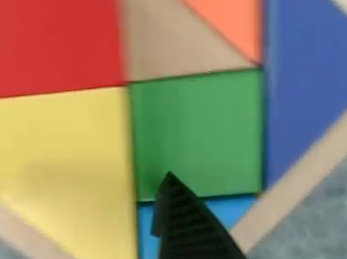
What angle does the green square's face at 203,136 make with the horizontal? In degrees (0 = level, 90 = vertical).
1 deg.
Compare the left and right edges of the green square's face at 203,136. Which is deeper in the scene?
The right edge.
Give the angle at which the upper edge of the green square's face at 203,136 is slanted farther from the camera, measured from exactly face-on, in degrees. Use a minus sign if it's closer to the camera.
-18
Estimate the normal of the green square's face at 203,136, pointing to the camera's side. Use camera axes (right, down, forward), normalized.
(0.28, 0.28, -0.92)
